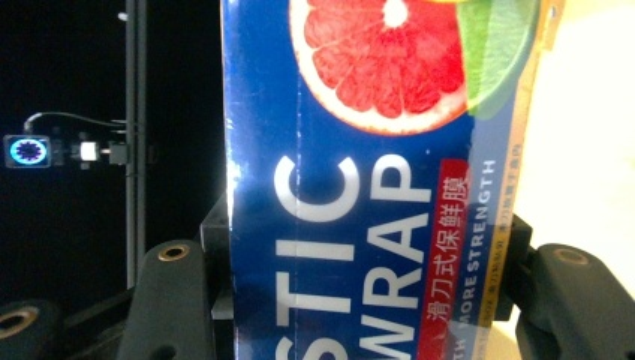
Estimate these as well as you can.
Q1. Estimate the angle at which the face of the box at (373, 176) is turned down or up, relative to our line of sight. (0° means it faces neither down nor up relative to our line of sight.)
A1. 15° down

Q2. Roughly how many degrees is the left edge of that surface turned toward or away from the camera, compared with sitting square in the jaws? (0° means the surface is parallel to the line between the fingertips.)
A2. 6° away

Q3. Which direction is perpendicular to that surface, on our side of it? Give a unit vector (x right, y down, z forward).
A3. [-0.10, 0.26, -0.96]

